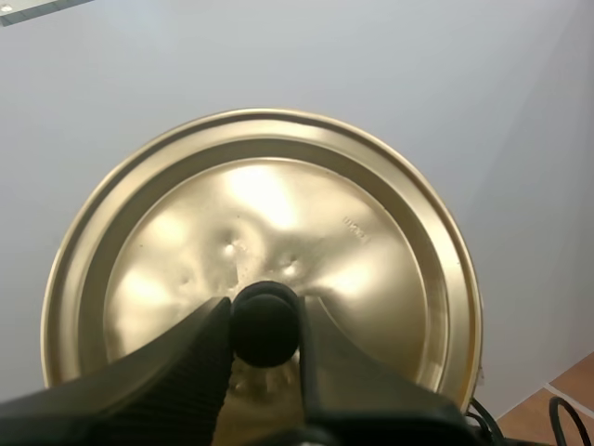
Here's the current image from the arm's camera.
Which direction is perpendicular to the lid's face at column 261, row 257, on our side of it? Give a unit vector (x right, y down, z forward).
[-0.03, -0.07, -1.00]
